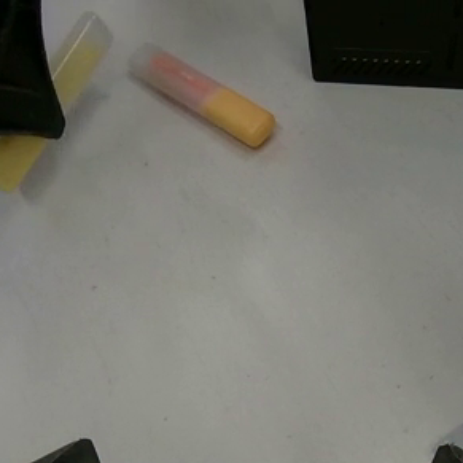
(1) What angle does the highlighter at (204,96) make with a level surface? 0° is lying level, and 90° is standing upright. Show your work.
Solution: Ends: left (132,54); right (271,134)
Axis, right to left (right, down, forward): [-0.70, -0.46, 0.54]
Up: [-0.20, -0.54, -0.81]
Result: 3 degrees.
